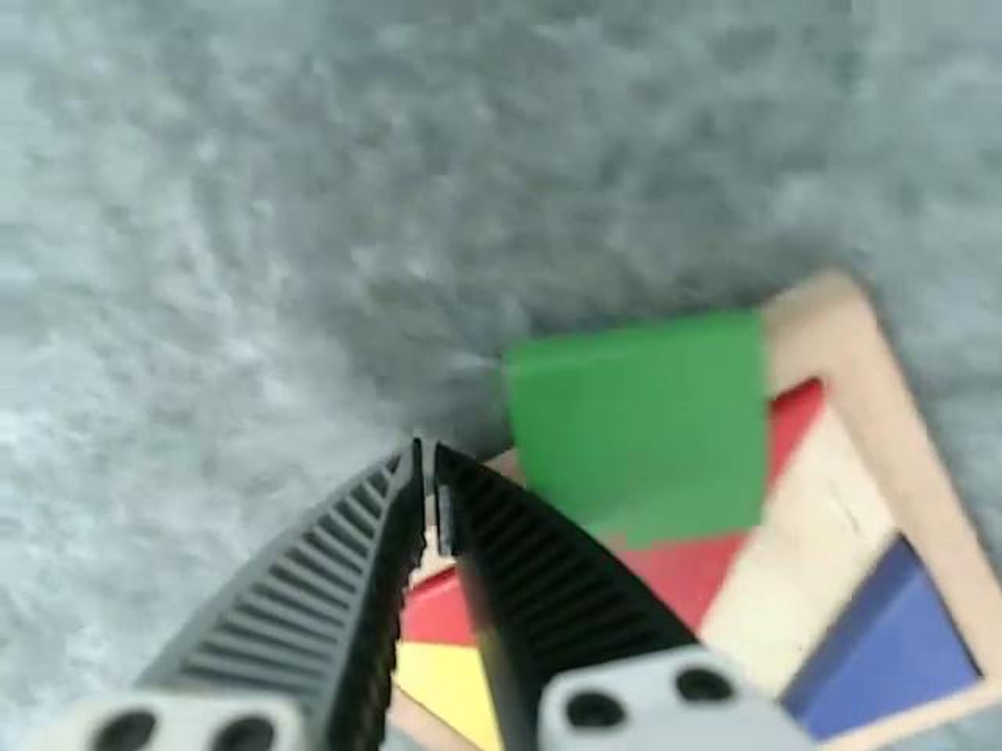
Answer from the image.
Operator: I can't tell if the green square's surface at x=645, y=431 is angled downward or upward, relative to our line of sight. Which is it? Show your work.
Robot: Normal (right, down, forward): [-0.02, 0.53, -0.85]
Result: down
